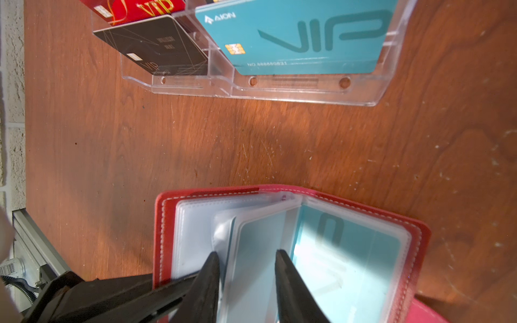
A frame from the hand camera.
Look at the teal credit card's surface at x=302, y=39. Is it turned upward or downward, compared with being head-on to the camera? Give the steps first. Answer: Normal (right, down, forward): [-0.23, 0.97, -0.07]
Result: Down.
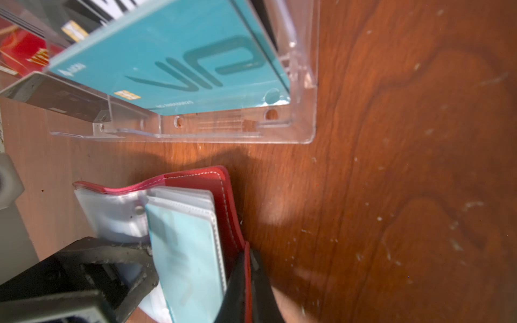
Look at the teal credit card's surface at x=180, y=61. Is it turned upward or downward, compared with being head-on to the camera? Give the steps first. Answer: Normal (right, down, forward): [-0.10, 0.99, -0.12]
Result: Down.
